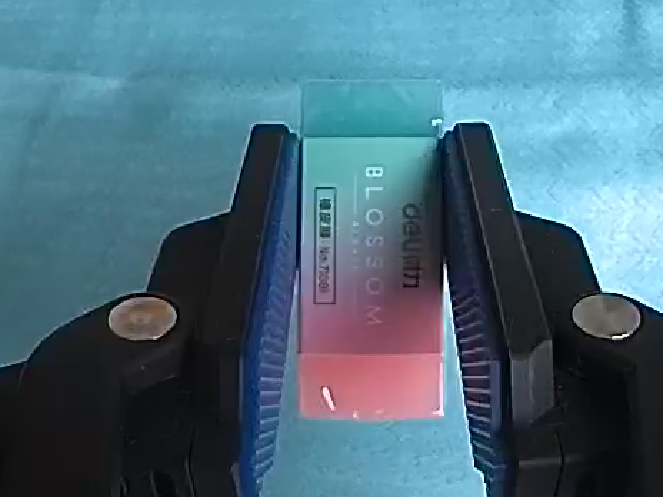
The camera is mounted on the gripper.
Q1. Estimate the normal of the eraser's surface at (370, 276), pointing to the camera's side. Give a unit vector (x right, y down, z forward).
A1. (0.01, 0.16, -0.99)

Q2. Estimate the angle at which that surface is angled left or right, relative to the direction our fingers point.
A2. 3 degrees right

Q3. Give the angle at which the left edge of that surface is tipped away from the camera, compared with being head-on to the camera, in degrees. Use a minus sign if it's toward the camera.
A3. -3

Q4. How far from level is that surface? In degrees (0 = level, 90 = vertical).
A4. 31 degrees

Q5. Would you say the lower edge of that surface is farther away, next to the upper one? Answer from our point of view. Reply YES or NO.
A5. YES

